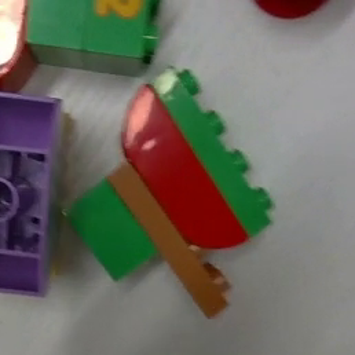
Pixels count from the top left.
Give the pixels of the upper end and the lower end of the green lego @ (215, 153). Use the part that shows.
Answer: (164, 72) and (263, 229)
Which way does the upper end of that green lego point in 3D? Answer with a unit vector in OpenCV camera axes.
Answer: x=-0.56, y=-0.83, z=-0.05
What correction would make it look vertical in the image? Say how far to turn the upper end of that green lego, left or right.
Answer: Turn it 32 degrees right.
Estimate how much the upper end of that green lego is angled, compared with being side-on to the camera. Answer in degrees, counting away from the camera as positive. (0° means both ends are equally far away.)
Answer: -3
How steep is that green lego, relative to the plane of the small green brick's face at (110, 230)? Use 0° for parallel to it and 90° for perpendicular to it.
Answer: 1 degree.
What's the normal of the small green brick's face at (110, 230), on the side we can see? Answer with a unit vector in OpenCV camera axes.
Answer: x=0.13, y=-0.01, z=-0.99
